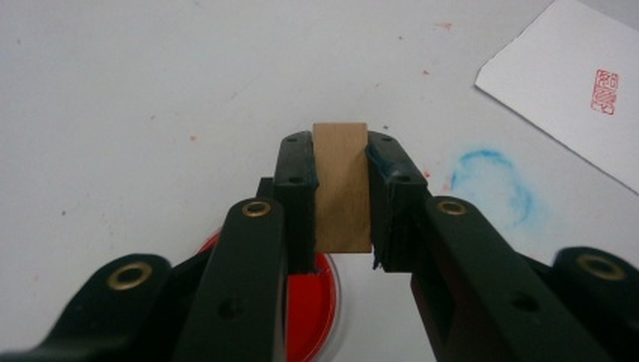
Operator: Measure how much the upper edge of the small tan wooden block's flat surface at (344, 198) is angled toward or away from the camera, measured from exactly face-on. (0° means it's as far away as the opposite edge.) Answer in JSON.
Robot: {"direction": "toward", "degrees": 5}
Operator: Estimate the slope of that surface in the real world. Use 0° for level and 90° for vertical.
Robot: 21°
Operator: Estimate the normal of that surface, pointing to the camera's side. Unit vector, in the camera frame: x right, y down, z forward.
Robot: x=0.01, y=0.03, z=-1.00
